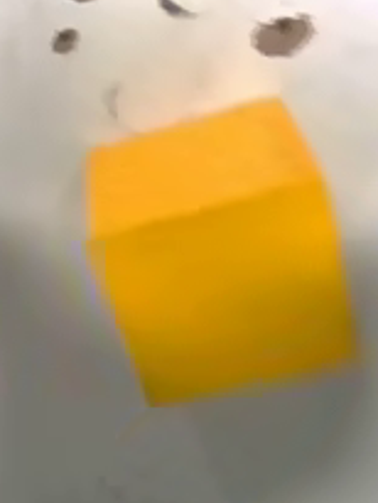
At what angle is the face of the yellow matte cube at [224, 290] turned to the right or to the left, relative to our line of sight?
9° right.

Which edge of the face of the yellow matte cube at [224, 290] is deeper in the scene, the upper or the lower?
Lower.

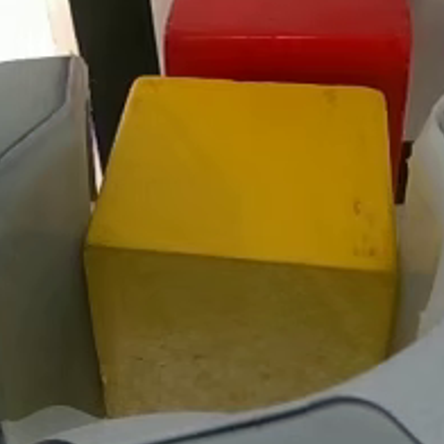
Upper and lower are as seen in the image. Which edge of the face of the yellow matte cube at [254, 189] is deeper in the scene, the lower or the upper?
Upper.

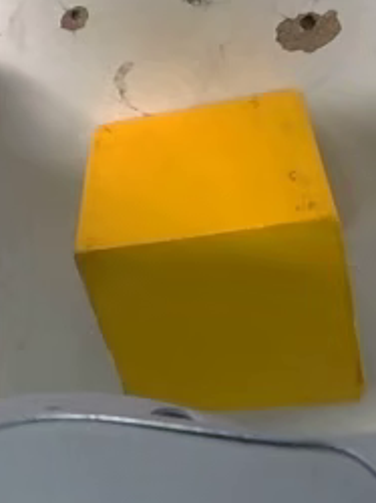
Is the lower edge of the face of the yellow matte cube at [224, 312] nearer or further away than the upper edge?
Further away.

